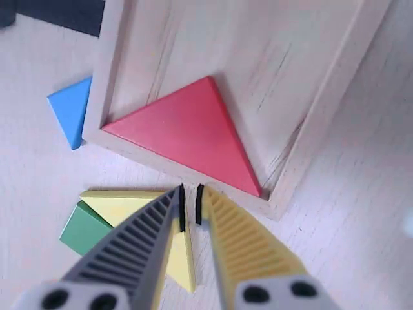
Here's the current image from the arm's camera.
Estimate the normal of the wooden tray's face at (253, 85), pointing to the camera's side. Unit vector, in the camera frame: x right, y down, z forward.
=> [-0.19, 0.28, -0.94]
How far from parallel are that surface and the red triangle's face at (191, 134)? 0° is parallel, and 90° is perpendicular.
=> 3 degrees
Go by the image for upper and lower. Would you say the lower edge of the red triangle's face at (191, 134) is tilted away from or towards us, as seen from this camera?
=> away from us
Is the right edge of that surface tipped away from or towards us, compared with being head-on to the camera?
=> towards us
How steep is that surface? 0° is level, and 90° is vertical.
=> 1 degree
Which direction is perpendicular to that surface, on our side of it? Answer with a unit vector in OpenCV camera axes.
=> [-0.22, 0.33, -0.92]
